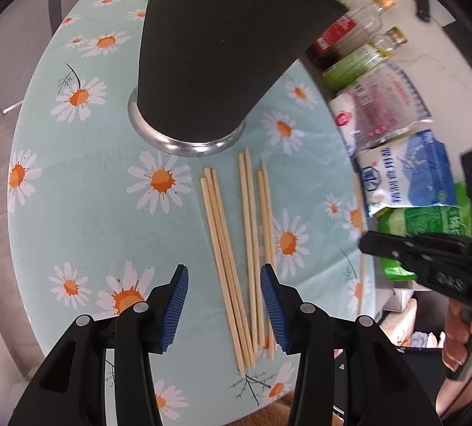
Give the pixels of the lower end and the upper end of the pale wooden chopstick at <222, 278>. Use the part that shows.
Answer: <244, 377> and <203, 177>
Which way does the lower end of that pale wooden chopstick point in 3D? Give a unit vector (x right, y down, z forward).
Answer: x=0.19, y=0.98, z=-0.10
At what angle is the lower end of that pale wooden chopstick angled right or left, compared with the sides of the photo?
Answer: 12 degrees right
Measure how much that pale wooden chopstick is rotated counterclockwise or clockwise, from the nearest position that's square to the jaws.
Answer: 12 degrees counterclockwise
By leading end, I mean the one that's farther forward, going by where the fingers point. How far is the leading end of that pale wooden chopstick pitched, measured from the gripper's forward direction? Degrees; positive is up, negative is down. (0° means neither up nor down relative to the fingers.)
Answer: 70
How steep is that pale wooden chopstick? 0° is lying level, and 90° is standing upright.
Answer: 0 degrees
